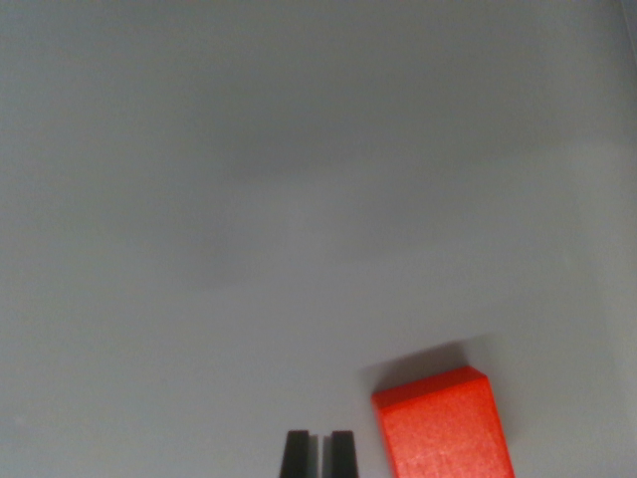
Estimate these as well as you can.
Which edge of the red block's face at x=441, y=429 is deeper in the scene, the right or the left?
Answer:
Right
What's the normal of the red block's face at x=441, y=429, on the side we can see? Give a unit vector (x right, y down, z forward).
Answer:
[0.11, -0.03, -0.99]
